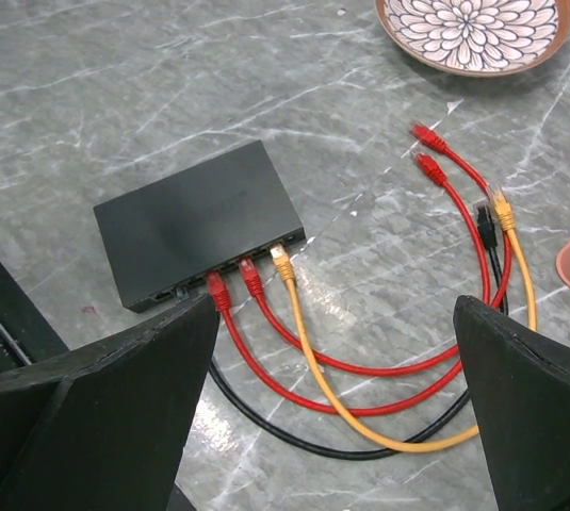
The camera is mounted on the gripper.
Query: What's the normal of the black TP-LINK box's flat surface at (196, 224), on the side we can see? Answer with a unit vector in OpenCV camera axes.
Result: [-0.15, -0.33, -0.93]
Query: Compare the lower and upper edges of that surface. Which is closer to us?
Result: The lower edge
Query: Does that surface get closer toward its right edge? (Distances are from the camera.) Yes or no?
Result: Yes
